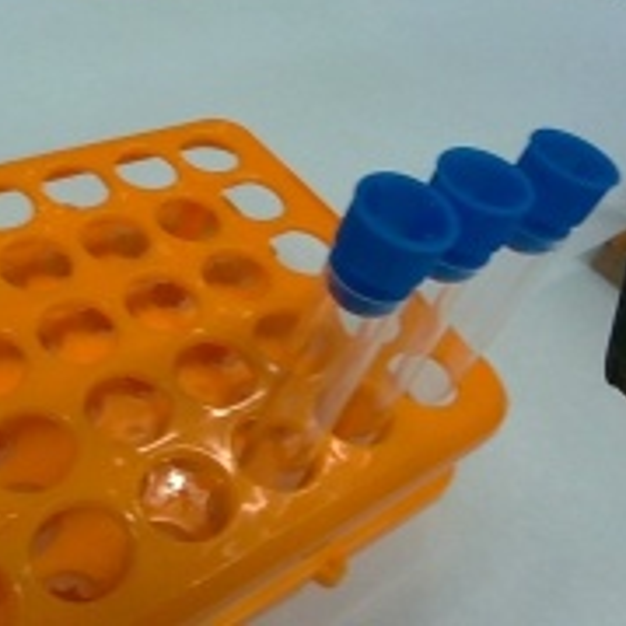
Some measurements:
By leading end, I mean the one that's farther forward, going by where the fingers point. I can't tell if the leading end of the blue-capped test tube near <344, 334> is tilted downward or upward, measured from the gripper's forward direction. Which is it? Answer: Down
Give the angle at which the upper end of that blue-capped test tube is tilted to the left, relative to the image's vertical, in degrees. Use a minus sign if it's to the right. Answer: -27
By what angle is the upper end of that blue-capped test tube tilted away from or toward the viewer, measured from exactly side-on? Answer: 51 degrees toward
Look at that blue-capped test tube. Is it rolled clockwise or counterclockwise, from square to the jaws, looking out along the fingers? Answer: CW
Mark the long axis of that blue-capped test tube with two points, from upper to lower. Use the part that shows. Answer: <421, 183> and <265, 486>
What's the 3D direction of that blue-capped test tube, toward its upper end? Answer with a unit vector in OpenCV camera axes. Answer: [0.28, -0.61, -0.74]
